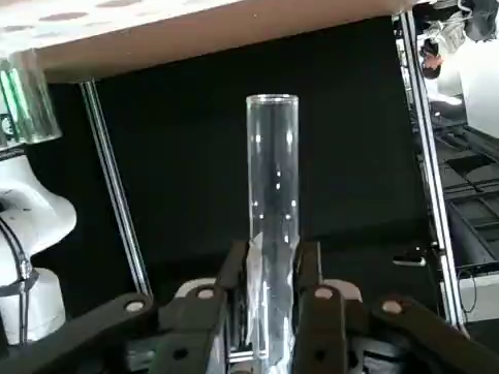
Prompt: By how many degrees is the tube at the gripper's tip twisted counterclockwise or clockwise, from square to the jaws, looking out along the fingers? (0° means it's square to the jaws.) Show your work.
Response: Ends: upper (273,95); lower (270,373)
Axis, lower to upper (right, down, forward): (0.00, -0.97, -0.22)
Fingers: (0.13, -0.26, 0.96)
Result: 1 degree clockwise

